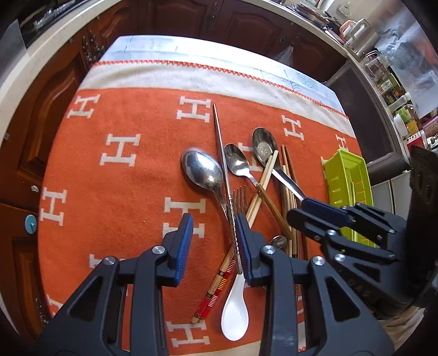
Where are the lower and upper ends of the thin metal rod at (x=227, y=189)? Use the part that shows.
(x=239, y=274) and (x=213, y=103)
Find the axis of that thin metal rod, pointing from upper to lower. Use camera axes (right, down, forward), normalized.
(0.13, 0.95, -0.29)
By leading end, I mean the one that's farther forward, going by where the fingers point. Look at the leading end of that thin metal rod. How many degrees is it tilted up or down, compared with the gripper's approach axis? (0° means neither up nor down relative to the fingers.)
Up by 55°
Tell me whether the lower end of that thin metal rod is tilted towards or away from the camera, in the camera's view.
Towards
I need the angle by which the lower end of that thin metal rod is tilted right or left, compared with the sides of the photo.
Right by 9°
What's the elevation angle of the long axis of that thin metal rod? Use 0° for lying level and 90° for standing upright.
1°
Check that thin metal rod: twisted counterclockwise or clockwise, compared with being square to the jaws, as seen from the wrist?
Counterclockwise
